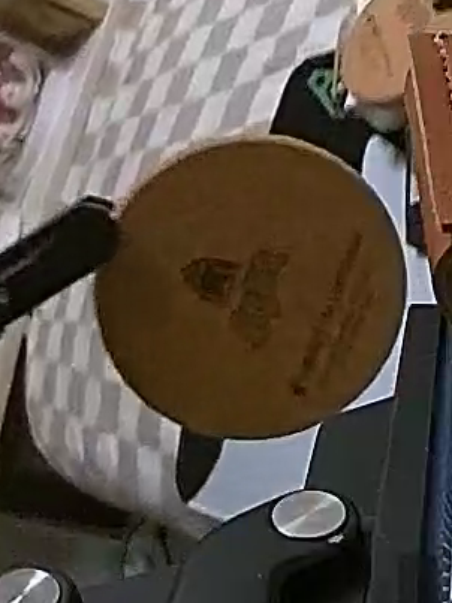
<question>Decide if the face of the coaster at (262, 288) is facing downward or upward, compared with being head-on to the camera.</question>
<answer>Down.</answer>
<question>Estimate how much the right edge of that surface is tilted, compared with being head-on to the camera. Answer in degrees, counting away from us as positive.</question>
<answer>10</answer>
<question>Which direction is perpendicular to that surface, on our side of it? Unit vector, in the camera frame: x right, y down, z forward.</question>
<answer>(0.13, 0.30, -0.94)</answer>
